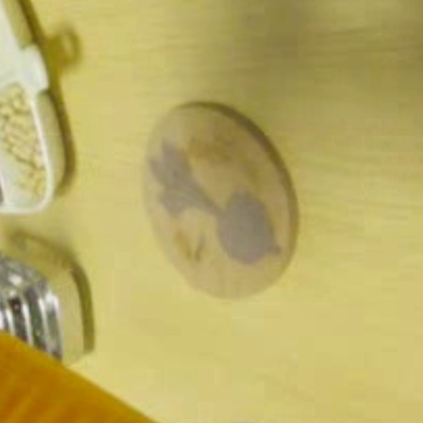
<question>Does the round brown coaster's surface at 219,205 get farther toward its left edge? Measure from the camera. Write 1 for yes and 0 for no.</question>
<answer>1</answer>
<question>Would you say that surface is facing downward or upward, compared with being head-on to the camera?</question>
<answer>downward</answer>
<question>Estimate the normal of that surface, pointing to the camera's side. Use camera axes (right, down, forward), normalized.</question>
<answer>x=-0.71, y=0.37, z=-0.59</answer>
